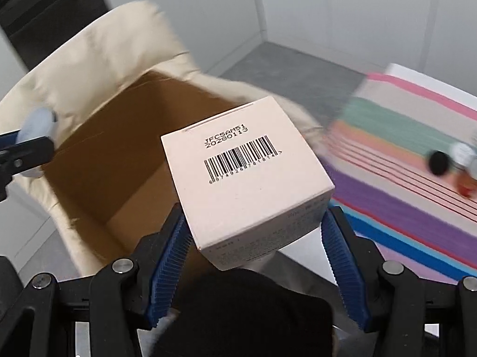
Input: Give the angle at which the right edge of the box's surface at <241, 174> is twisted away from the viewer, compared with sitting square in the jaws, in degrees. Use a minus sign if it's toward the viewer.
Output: -5
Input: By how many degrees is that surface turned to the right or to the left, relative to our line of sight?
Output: 7° to the left
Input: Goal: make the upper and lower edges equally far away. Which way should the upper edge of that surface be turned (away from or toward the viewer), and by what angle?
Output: turn it 23° toward the viewer
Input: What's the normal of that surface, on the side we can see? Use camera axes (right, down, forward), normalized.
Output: [-0.13, -0.38, -0.92]
